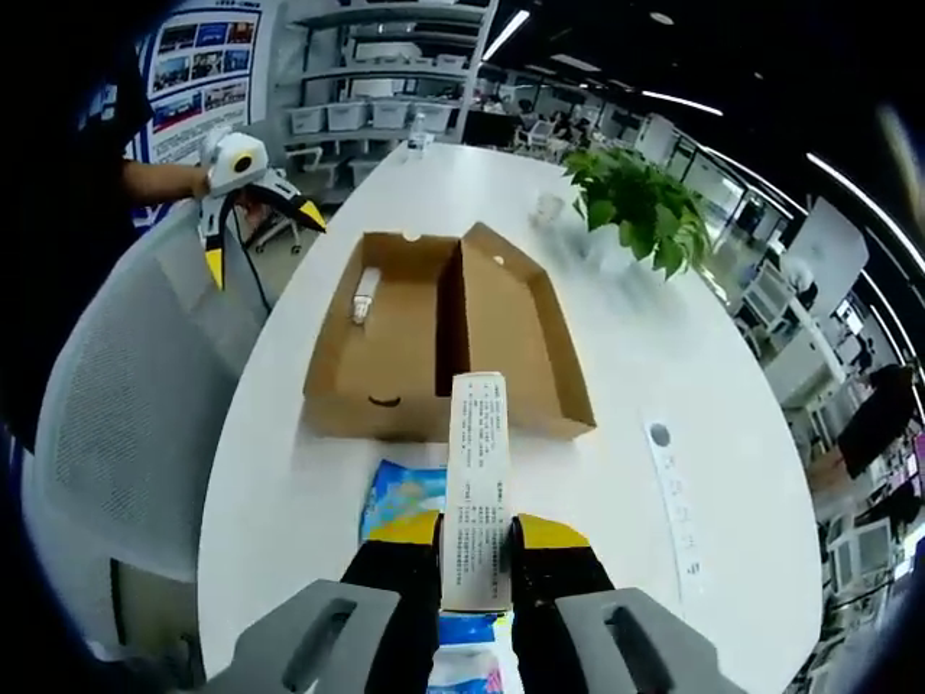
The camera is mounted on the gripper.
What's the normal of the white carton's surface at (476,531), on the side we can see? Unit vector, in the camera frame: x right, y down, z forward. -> (0.04, -0.73, -0.69)
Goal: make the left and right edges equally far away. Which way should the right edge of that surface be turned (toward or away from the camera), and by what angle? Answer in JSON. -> {"turn": "toward", "degrees": 4}
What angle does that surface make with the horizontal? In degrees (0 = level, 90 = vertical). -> 9°
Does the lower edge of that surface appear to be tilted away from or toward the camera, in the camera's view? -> Toward
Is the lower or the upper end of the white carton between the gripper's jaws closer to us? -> The lower end
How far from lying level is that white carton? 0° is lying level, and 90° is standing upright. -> 5°
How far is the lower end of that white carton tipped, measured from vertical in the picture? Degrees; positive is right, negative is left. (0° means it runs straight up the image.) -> -2
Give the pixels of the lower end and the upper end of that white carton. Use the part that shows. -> (474,611) and (480,373)
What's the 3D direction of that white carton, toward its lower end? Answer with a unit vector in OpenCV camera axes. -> (-0.06, 0.67, -0.74)
